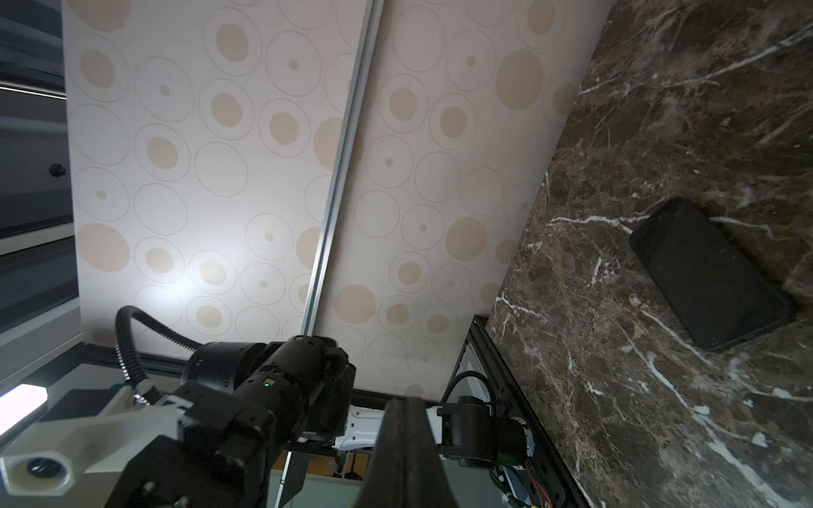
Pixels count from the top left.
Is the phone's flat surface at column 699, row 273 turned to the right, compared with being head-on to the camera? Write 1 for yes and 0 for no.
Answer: 0
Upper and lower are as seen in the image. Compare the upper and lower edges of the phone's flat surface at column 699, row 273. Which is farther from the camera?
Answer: upper
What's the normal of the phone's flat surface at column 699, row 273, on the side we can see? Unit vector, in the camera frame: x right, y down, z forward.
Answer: [-0.96, -0.23, -0.18]
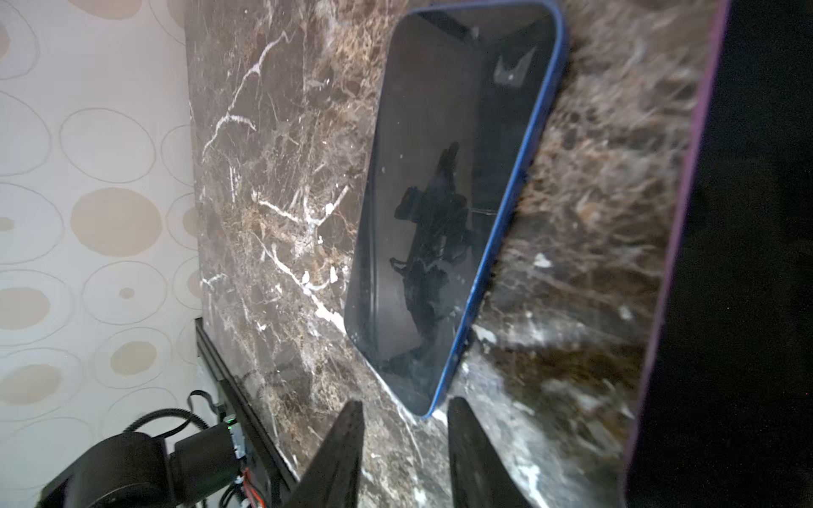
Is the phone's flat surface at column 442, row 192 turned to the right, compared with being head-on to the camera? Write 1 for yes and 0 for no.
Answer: 0
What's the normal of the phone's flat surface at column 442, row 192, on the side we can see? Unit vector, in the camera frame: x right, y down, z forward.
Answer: [-0.71, 0.08, -0.69]
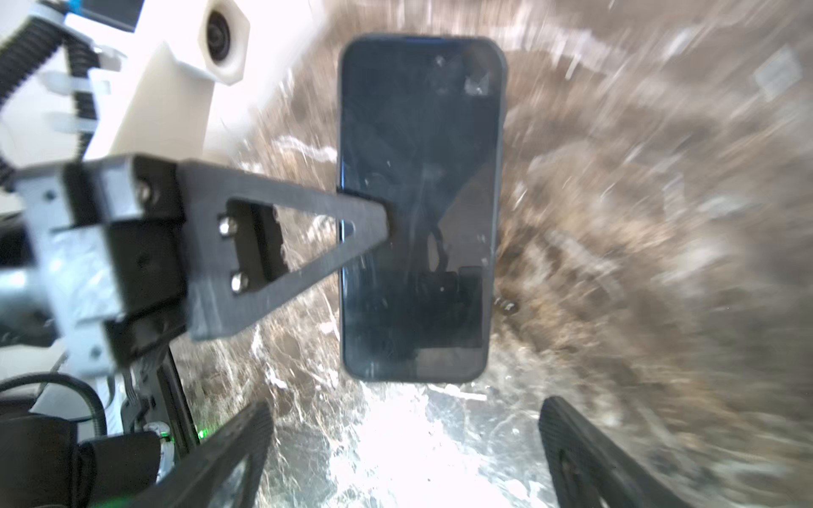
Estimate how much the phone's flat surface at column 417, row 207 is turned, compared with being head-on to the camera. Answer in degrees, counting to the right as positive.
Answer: 2
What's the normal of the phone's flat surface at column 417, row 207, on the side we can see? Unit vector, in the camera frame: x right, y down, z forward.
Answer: [0.01, 0.15, -0.99]
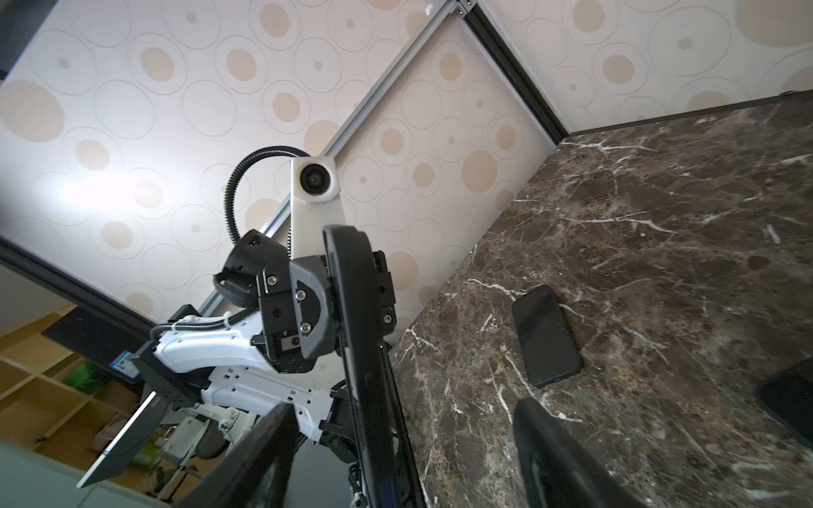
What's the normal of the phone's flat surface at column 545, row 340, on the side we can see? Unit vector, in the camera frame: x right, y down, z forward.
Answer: [-0.72, -0.60, -0.34]
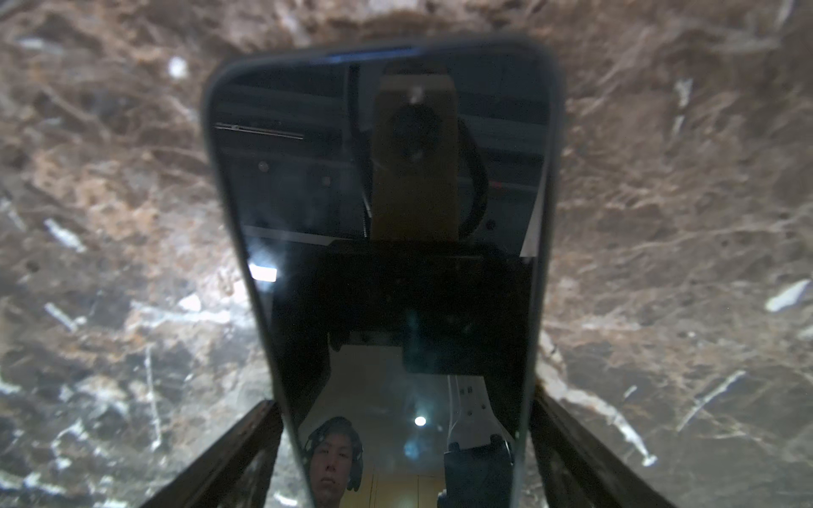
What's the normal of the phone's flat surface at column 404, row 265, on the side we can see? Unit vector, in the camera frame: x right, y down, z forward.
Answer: [-0.02, 0.31, -0.95]
